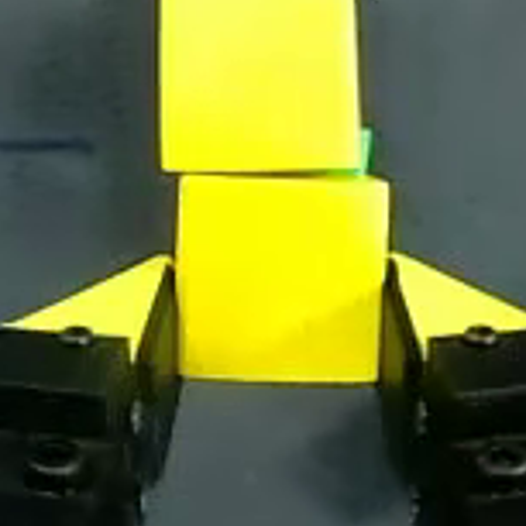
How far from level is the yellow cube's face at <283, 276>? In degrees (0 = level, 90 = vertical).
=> 5°
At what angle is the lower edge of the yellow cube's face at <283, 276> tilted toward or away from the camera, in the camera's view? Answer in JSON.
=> {"direction": "away", "degrees": 6}
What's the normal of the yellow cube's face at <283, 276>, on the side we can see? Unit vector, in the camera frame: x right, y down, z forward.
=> x=-0.01, y=0.08, z=-1.00
